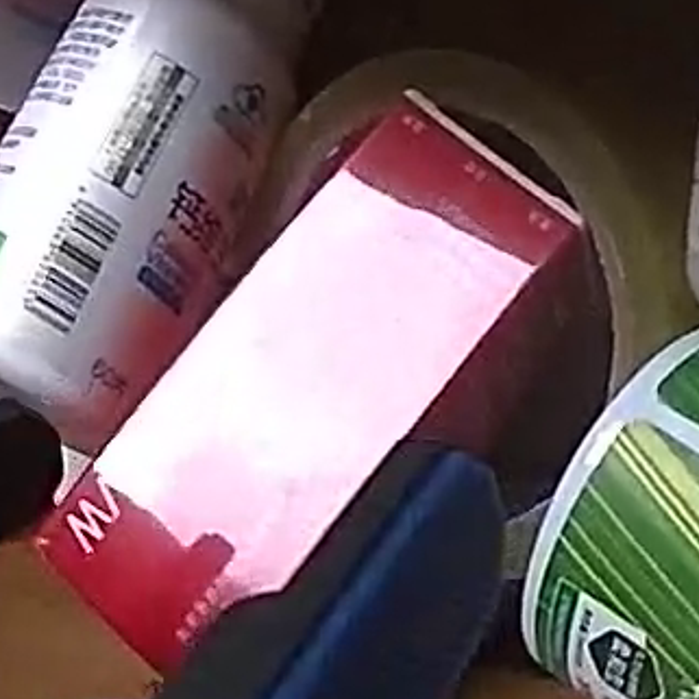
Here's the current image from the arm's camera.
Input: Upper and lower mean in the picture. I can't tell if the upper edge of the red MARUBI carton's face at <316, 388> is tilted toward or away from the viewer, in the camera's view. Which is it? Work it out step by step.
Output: Normal (right, down, forward): [-0.21, -0.27, -0.94]
Result: away from the viewer
